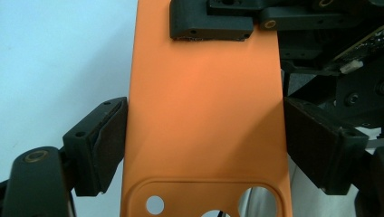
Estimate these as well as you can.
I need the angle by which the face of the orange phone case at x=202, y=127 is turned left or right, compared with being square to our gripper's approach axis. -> 1 degree right
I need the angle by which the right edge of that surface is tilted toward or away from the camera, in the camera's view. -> 4 degrees away
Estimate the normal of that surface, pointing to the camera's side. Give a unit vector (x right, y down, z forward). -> (0.01, -0.11, -0.99)
